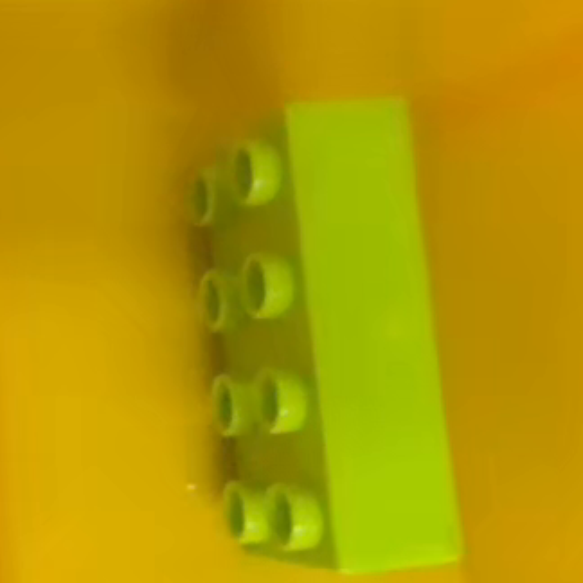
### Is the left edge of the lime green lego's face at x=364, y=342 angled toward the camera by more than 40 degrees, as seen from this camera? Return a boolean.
false

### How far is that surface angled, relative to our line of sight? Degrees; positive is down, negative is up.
-7

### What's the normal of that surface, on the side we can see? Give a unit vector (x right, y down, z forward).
[0.43, -0.14, -0.89]

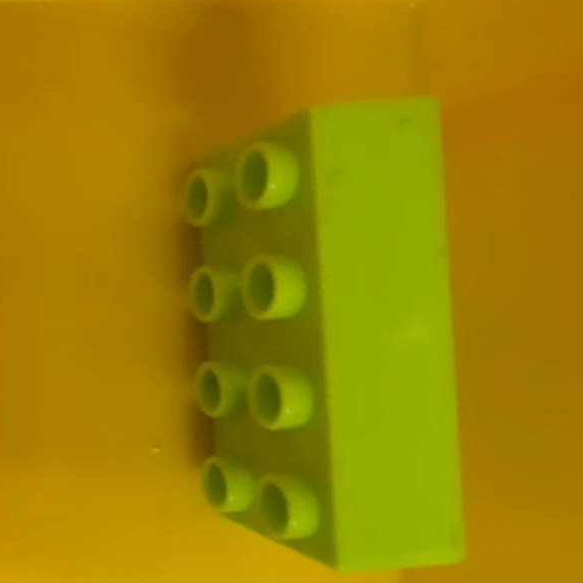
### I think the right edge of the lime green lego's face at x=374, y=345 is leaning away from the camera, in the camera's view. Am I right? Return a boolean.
true

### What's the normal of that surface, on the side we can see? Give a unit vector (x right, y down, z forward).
[0.56, -0.02, -0.83]

